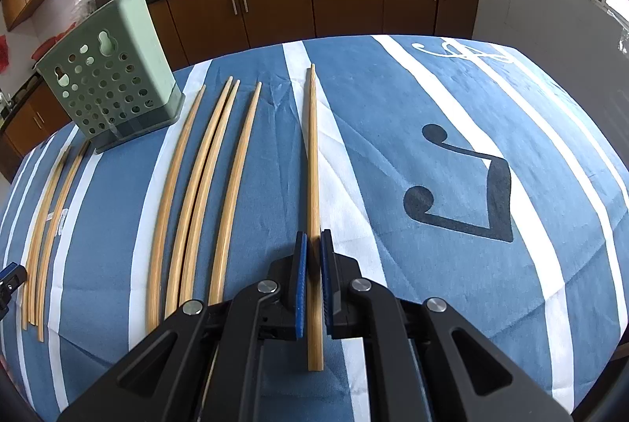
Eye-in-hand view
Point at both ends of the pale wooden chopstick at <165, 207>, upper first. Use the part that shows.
<203, 84> and <152, 334>

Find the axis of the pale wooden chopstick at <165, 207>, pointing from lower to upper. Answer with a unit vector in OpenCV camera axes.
x=-0.14, y=-0.86, z=0.49

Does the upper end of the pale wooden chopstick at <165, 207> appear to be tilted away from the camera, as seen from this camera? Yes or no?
yes

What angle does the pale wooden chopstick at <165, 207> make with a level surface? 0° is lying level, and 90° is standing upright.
0 degrees

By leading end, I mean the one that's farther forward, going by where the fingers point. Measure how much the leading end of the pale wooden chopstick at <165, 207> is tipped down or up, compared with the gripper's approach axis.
up by 37 degrees

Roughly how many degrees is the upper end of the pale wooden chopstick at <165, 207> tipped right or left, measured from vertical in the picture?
right by 12 degrees

